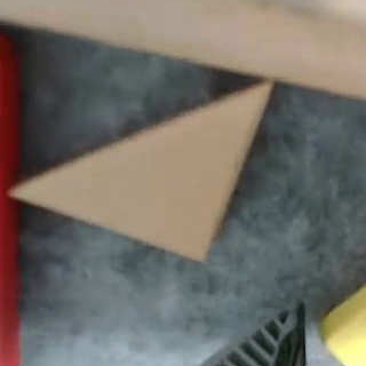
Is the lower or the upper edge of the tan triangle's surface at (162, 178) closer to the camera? the upper edge
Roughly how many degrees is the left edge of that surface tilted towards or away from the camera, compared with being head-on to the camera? 10 degrees away from the camera
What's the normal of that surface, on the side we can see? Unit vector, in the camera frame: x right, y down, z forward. (-0.14, 0.29, -0.95)
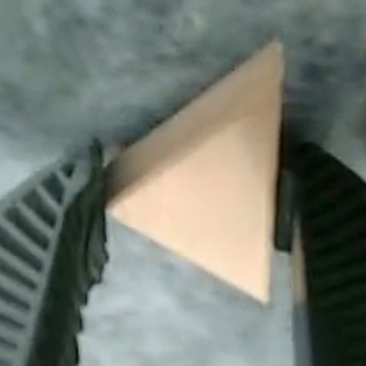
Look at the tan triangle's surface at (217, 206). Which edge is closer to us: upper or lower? the upper edge
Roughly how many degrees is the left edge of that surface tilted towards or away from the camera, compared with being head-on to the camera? 3 degrees towards the camera
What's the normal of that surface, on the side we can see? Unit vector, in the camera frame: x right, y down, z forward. (0.01, 0.58, -0.82)
